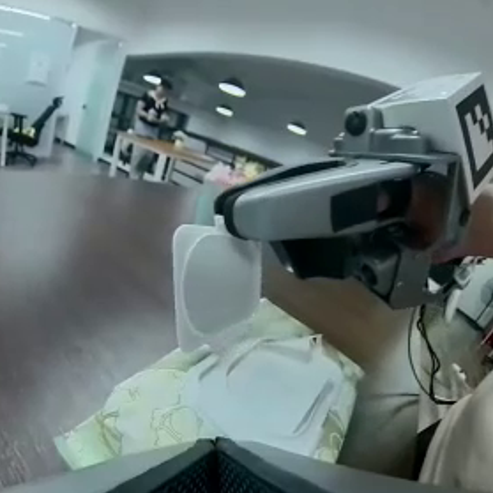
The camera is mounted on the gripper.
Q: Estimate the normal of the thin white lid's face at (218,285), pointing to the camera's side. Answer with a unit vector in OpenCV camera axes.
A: [0.64, 0.12, -0.76]
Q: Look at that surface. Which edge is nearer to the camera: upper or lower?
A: The upper edge.
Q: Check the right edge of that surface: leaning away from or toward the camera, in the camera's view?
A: Away from the camera.
